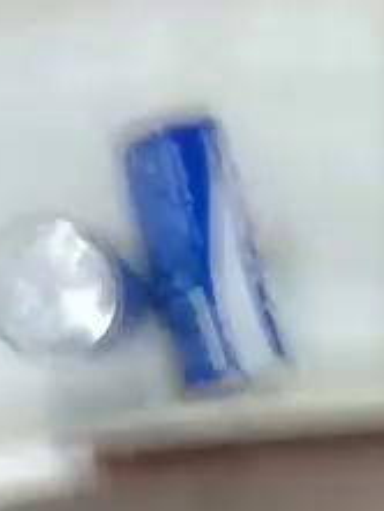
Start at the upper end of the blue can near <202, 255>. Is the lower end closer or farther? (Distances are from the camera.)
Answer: Closer
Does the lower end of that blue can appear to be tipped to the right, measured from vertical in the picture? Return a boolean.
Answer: True
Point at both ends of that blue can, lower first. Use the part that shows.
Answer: <235, 387> and <174, 122>
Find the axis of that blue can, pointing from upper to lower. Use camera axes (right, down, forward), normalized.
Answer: [0.24, 0.95, -0.19]
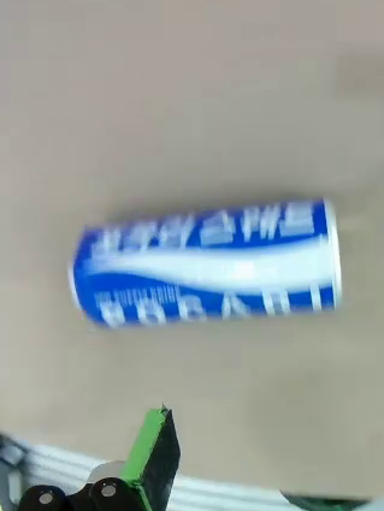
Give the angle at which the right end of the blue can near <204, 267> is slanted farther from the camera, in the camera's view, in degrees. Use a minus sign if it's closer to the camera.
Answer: -16
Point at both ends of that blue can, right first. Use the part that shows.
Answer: <339, 258> and <70, 277>
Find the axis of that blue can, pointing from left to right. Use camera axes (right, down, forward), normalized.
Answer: [0.96, -0.07, -0.27]
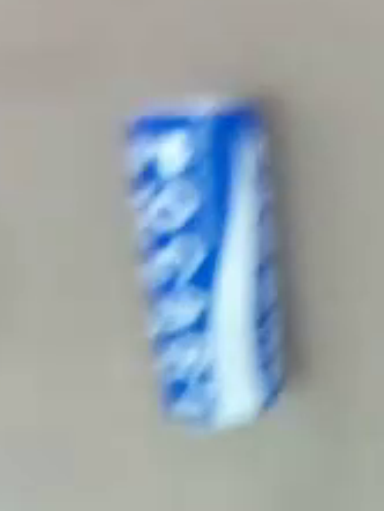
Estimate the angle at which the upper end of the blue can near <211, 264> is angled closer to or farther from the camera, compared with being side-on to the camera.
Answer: 9° closer to the camera
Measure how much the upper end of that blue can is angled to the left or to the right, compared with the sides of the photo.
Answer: 8° to the left
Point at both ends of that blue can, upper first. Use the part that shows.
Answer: <189, 100> and <233, 428>
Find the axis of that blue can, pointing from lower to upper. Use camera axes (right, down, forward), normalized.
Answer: [-0.14, -0.98, -0.13]
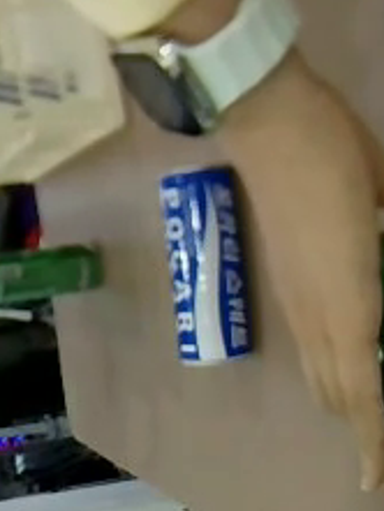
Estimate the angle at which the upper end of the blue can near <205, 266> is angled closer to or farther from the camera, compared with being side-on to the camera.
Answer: 2° closer to the camera
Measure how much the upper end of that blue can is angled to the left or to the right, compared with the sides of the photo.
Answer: 8° to the left
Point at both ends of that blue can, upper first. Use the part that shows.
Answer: <190, 170> and <217, 362>
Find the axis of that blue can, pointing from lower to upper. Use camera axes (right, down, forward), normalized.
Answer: [-0.14, -0.99, -0.01]
